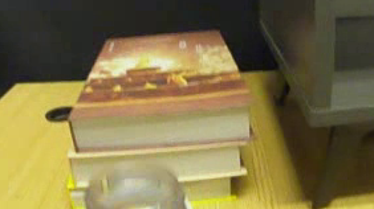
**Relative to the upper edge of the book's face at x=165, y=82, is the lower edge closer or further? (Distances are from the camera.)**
closer

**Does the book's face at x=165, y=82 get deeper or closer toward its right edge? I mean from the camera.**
closer

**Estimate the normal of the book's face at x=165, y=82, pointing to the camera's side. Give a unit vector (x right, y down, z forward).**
(-0.09, -0.87, -0.49)

